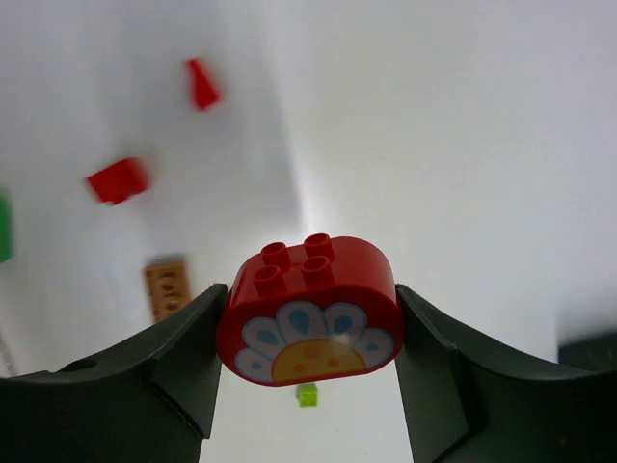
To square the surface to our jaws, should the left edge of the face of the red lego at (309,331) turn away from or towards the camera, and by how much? Turn it towards the camera by 1 degree
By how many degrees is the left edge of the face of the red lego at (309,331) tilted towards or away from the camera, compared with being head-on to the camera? Away from the camera by 1 degree
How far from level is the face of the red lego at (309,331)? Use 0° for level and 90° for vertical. 18 degrees
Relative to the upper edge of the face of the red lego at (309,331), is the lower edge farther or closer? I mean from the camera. Farther
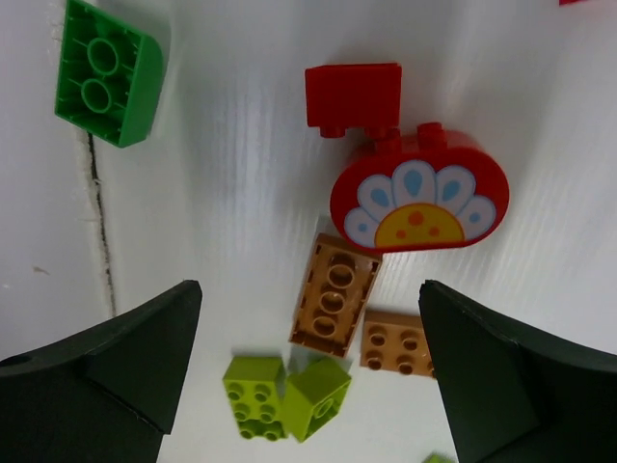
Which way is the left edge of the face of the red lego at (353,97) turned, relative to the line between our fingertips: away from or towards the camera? Away from the camera
